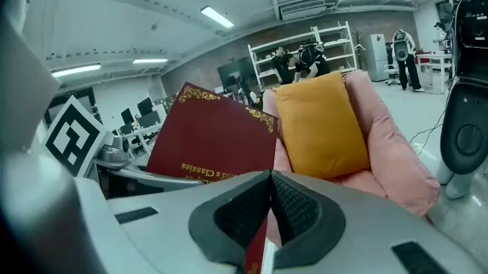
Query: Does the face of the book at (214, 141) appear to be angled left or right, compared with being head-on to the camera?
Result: right
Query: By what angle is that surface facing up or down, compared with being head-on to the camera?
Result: up by 6°
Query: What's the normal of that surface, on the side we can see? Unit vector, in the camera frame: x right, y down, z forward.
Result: (0.38, -0.14, -0.91)
